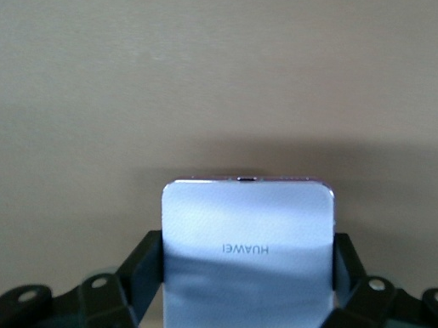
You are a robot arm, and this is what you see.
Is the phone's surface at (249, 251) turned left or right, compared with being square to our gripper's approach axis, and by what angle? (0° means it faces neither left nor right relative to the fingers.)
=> left by 1°
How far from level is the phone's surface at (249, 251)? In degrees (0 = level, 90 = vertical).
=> 3°
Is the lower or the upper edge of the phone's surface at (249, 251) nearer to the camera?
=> upper
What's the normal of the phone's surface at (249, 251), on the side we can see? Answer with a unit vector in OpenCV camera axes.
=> (-0.17, 0.13, -0.98)
